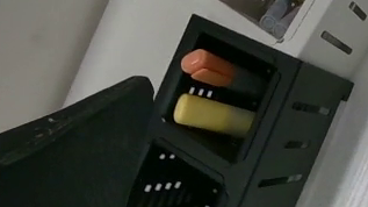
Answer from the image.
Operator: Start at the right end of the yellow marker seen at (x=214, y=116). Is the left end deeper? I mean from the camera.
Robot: no
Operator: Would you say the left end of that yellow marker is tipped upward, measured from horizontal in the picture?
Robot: yes
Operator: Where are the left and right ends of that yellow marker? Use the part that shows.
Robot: (x=175, y=107) and (x=252, y=125)
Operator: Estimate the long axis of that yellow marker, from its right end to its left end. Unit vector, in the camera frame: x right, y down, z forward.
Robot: [-0.89, -0.23, -0.39]
